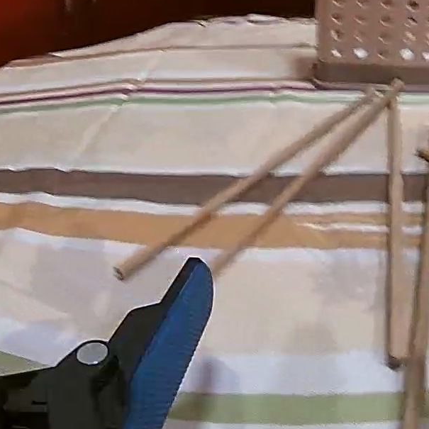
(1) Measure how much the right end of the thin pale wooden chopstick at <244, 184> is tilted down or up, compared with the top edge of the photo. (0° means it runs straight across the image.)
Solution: up by 36°
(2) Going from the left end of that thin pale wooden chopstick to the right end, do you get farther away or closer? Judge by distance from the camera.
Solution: farther away
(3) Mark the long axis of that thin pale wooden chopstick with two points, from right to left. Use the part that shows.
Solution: <375, 91> and <117, 278>
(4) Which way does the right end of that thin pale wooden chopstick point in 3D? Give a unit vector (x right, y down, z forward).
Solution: x=0.70, y=-0.52, z=0.48
